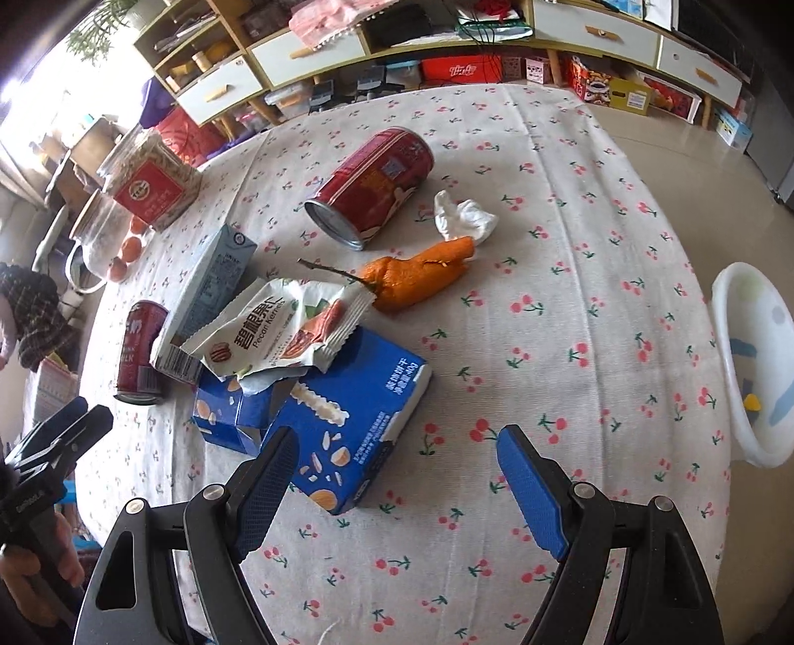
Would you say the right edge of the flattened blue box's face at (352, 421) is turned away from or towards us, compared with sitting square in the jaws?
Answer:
towards
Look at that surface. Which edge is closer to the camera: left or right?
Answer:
right
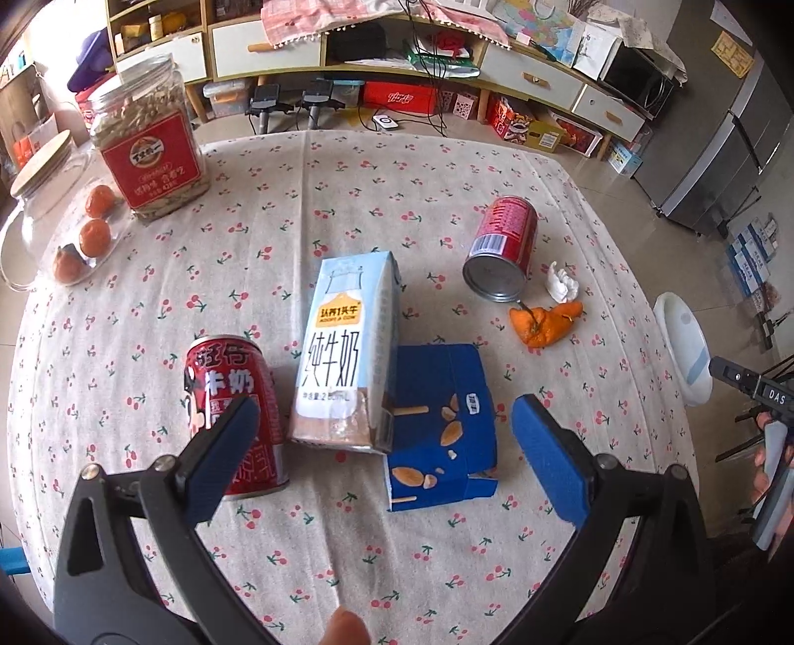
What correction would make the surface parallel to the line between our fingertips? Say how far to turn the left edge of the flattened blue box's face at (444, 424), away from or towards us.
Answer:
turn it 6° away from us
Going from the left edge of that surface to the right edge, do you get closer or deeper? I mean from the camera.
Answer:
deeper
